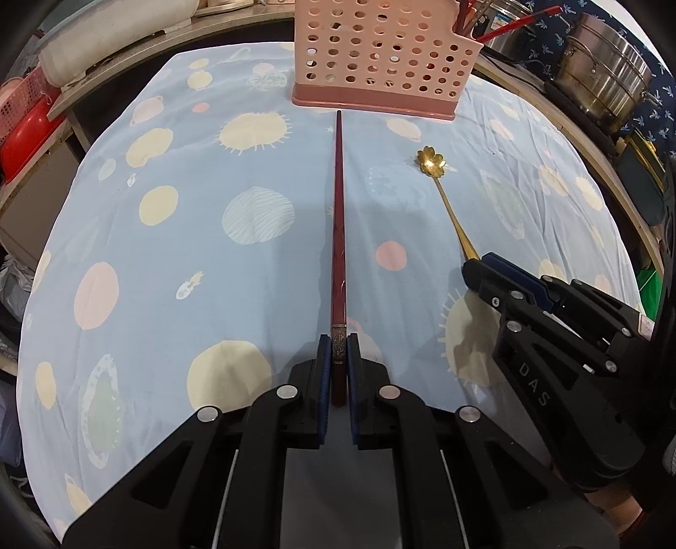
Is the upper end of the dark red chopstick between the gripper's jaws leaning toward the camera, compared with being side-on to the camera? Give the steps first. Ends: upper (338, 110); lower (338, 406)
Axis, lower to upper (right, down, forward): [0.00, -0.89, 0.45]
Result: Nope
